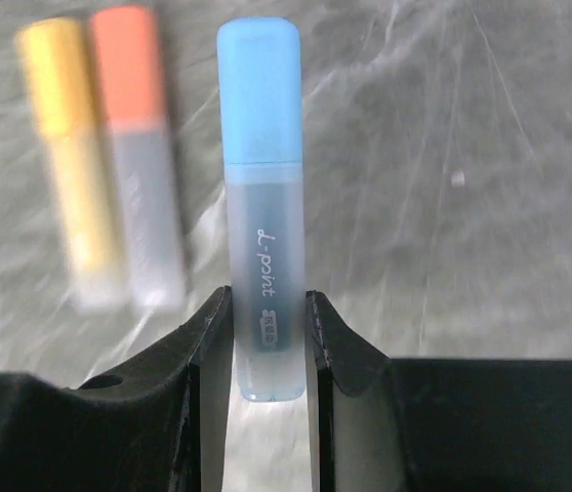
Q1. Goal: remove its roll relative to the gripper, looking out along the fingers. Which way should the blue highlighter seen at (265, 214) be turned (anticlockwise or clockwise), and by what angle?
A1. turn it clockwise by 1 degree

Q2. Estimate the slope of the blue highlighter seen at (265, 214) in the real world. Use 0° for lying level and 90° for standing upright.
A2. 7 degrees

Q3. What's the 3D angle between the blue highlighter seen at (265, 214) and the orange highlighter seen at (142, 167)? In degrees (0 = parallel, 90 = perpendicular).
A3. 5 degrees

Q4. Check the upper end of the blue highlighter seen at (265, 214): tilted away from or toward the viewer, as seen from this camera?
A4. toward the viewer

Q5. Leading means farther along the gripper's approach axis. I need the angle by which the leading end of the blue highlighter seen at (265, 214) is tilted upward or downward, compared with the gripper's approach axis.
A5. upward by 56 degrees

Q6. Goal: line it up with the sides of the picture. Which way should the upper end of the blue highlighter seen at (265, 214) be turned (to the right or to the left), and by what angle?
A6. turn it to the right by 2 degrees

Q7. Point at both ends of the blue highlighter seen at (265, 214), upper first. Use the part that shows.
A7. (258, 17) and (272, 401)

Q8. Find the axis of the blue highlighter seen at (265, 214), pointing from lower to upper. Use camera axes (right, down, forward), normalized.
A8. [-0.03, -0.96, -0.27]

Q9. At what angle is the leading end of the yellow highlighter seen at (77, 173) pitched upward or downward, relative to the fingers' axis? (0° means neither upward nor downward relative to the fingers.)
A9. upward by 51 degrees

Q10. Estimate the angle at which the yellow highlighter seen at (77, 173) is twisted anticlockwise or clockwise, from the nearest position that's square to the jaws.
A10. anticlockwise by 11 degrees

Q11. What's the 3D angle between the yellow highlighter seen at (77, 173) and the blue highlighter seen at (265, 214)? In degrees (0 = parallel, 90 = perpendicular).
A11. 8 degrees

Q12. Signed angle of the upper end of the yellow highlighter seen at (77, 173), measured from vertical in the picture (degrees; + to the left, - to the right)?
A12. 13

